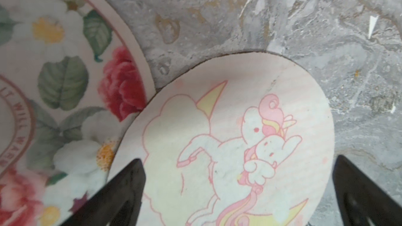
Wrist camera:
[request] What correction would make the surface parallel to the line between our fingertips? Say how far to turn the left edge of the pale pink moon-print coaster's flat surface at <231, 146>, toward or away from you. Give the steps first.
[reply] Normal (right, down, forward): [0.19, 0.44, -0.88]
Line between the fingertips: [0.98, 0.02, -0.19]
Result: turn it away from me by 21°
